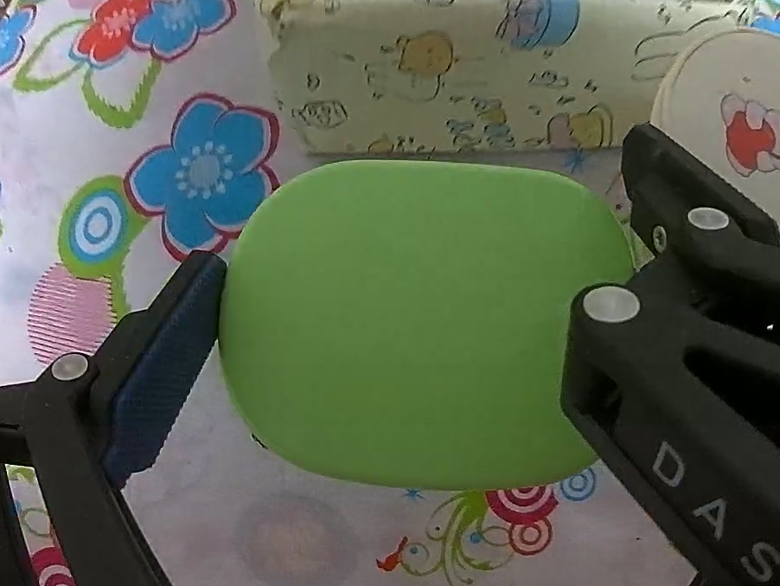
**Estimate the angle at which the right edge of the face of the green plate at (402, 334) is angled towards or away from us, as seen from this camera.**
2° towards

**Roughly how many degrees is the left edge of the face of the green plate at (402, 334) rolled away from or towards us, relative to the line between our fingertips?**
0°

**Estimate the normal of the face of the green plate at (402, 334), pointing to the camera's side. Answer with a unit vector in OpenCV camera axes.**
x=-0.05, y=-0.13, z=-0.99

